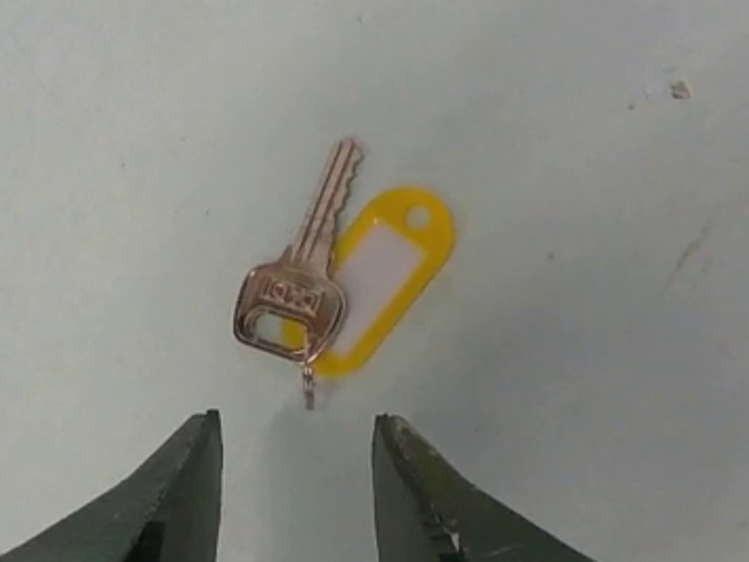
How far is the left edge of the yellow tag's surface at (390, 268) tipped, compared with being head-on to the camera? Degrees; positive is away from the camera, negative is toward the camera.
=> 4
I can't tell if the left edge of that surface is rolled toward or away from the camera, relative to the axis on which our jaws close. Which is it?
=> Away.
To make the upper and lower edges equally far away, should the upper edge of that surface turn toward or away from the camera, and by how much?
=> Turn it 12 deg toward the camera.
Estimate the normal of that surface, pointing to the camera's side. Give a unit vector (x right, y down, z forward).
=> x=-0.09, y=-0.19, z=-0.98
